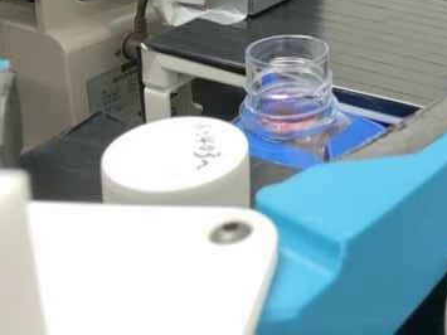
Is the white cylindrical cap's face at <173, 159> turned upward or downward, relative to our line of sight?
up
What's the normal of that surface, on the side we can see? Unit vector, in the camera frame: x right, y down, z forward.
[-0.03, -0.82, -0.58]
